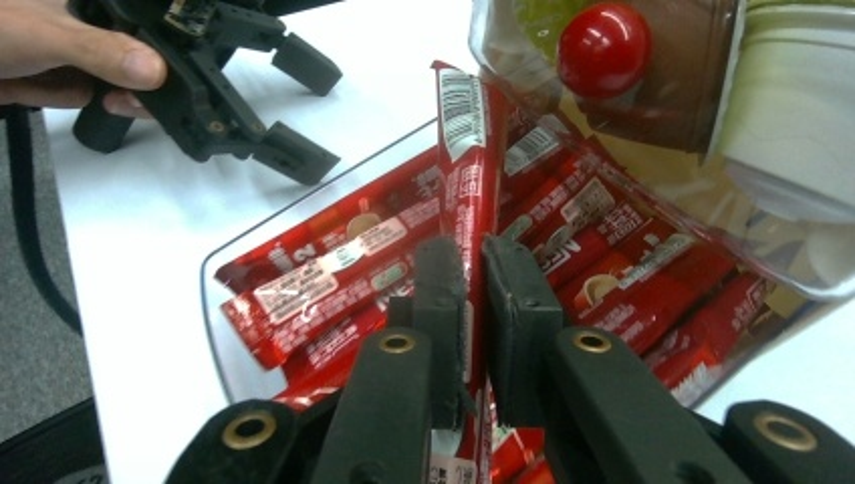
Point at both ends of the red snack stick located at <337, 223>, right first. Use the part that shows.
<443, 164> and <223, 287>
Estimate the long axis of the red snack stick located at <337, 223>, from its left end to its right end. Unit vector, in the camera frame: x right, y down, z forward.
(0.84, -0.50, 0.22)
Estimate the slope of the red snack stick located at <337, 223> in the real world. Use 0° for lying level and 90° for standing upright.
9 degrees
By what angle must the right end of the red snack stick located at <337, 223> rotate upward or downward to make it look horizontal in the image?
turn it downward by 29 degrees
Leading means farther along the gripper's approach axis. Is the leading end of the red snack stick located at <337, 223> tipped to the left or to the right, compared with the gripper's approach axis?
to the right
